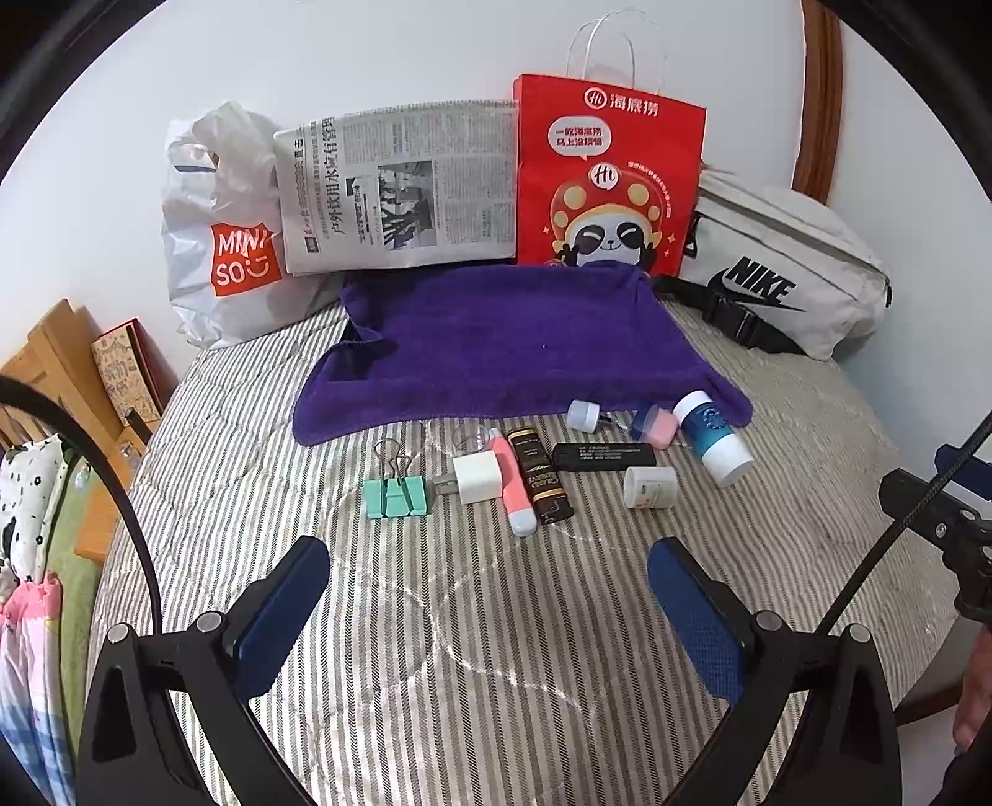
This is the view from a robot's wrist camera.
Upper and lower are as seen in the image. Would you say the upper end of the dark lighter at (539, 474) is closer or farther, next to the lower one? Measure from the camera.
farther
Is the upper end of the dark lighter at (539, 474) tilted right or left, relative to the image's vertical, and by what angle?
left by 21°
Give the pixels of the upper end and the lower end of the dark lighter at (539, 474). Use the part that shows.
(520, 425) and (557, 523)
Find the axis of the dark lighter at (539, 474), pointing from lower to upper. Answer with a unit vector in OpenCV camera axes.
(-0.24, -0.68, 0.69)
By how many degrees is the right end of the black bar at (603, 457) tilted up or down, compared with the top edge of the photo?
up by 2°
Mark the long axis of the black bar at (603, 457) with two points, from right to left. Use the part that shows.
(656, 455) and (549, 458)
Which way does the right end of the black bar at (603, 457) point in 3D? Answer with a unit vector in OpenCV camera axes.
(1.00, -0.02, 0.03)
